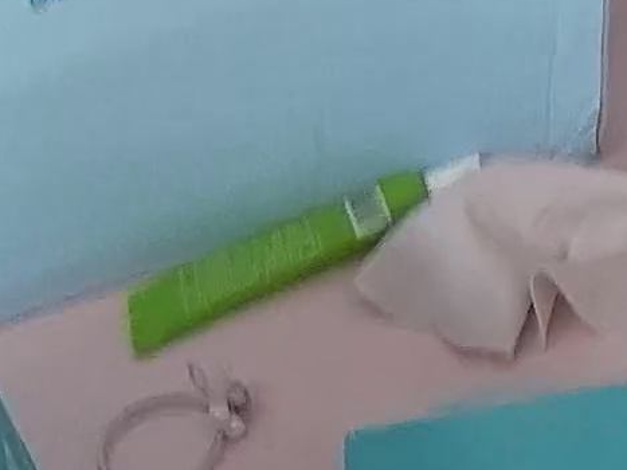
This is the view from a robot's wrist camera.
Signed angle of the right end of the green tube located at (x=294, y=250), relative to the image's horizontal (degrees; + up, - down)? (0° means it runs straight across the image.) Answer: 26
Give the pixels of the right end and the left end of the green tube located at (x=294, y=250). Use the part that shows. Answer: (x=468, y=171) and (x=127, y=339)
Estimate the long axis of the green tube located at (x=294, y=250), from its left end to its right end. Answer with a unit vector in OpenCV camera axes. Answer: [0.92, -0.38, 0.01]
